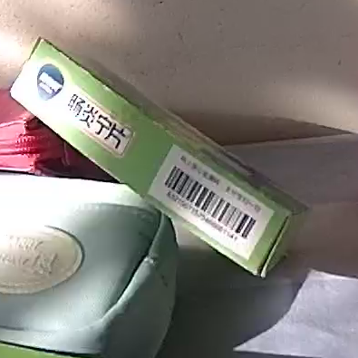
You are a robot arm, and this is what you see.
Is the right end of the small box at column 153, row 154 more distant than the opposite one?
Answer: no
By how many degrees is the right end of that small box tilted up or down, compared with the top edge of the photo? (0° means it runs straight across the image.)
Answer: down by 35°
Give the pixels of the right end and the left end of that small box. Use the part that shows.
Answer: column 288, row 243 and column 26, row 60
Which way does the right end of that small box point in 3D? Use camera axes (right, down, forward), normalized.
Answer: [0.82, 0.51, -0.25]
